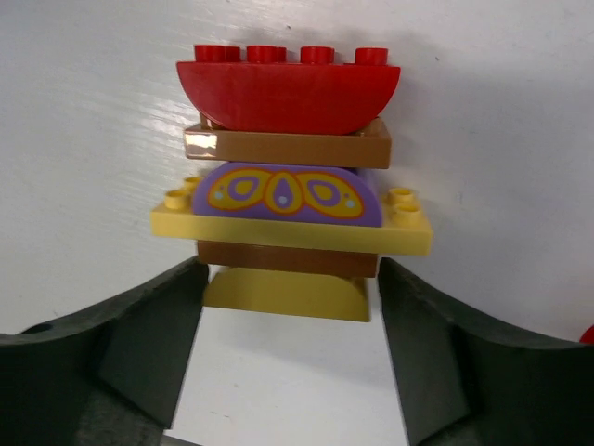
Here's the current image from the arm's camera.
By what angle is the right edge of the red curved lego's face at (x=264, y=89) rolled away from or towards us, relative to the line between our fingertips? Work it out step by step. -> Normal (right, down, forward): x=-0.16, y=0.45, z=-0.88
Line between the fingertips: x=1.00, y=0.00, z=-0.03
Result: Towards by 7 degrees
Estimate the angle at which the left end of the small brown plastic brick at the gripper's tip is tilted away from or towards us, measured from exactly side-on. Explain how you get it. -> Ends: left (x=196, y=252); right (x=376, y=267)
Axis, right to left (right, down, forward): x=-0.99, y=-0.07, z=0.09
Result: Away by 7 degrees
